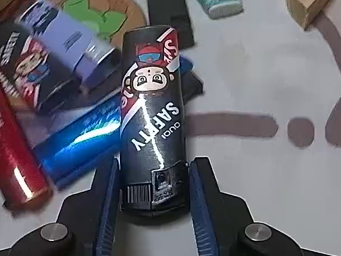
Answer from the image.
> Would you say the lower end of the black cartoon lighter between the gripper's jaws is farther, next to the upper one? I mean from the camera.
no
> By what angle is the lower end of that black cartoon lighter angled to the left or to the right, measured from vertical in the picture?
3 degrees right
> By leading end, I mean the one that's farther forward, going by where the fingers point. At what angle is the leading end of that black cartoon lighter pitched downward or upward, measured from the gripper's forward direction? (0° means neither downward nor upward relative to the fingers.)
44 degrees up
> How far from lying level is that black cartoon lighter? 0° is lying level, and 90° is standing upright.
10 degrees
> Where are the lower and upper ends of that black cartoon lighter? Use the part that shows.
[158, 217] and [146, 25]
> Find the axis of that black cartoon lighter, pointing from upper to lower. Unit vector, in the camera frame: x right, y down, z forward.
x=0.08, y=0.92, z=-0.39
